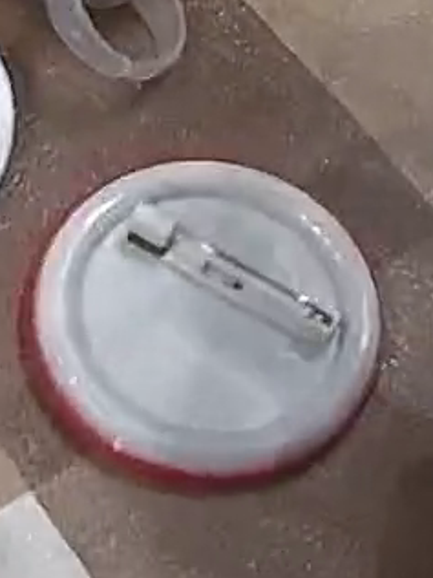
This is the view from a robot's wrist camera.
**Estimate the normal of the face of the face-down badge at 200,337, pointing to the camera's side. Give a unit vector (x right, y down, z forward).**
[0.15, -0.42, -0.90]

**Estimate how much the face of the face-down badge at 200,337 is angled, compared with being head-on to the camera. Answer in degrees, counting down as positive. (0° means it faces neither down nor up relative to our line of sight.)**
-22

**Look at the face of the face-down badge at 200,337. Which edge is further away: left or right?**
The right edge.

